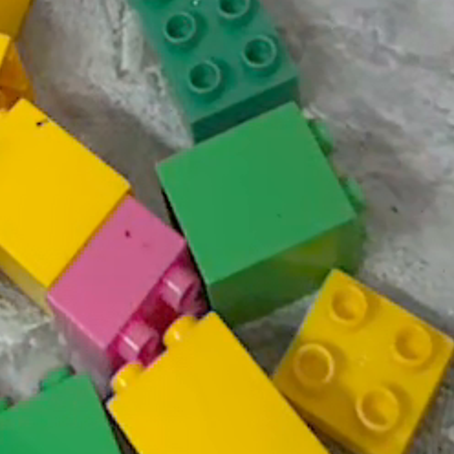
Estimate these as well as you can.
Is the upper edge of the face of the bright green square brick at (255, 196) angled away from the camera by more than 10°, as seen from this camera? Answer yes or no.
Yes

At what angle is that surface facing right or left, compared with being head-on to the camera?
5° left

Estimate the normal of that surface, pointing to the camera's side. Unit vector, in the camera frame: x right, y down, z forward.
x=-0.09, y=-0.39, z=-0.92

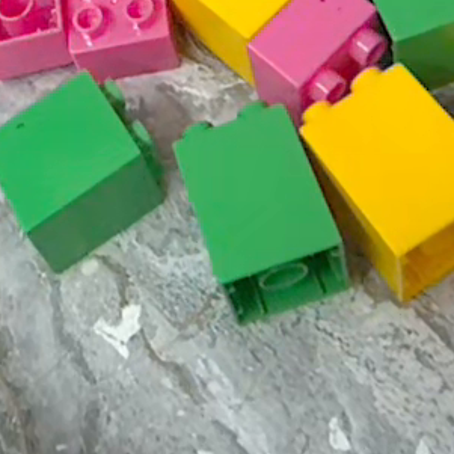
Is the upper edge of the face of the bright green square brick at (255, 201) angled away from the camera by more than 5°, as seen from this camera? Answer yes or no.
Yes

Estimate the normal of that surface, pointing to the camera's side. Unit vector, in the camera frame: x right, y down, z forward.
x=-0.16, y=-0.37, z=-0.92

